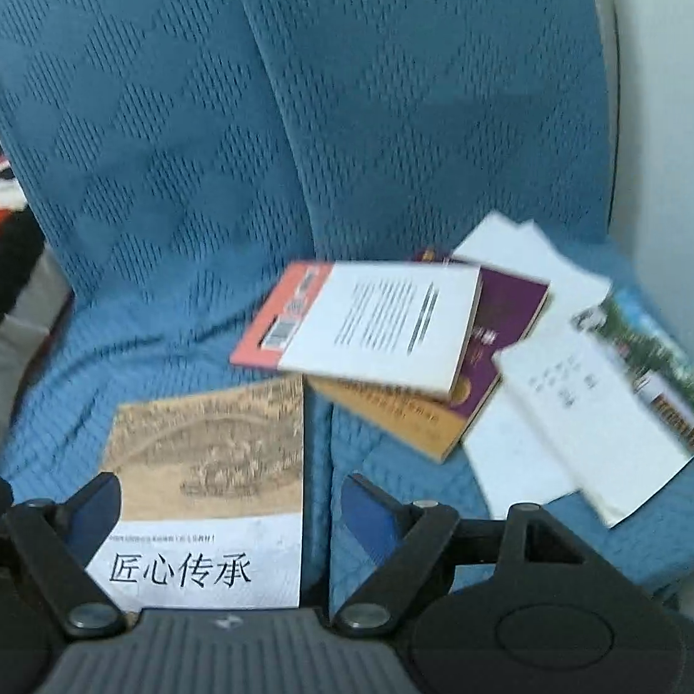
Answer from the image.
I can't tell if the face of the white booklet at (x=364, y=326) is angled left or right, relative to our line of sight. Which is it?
left
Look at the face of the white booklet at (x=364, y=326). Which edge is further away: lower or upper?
the upper edge
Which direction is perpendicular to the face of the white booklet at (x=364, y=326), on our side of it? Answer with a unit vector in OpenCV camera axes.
(-0.27, -0.67, -0.69)
